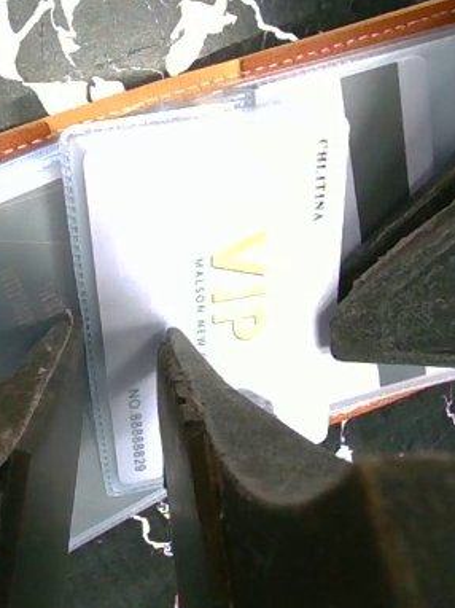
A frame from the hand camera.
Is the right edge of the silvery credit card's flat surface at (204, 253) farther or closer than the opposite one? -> farther
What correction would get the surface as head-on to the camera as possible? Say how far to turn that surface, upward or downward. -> turn it upward by 24°
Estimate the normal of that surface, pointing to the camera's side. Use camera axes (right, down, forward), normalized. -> x=0.32, y=0.45, z=-0.83
